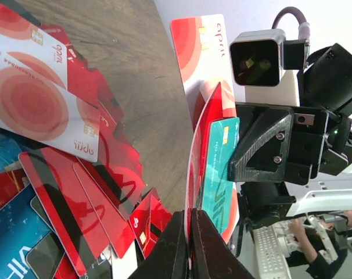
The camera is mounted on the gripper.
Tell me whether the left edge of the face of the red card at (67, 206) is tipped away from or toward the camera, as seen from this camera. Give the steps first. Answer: Normal (right, down, forward): x=0.89, y=-0.38, z=-0.24
Result: Toward the camera
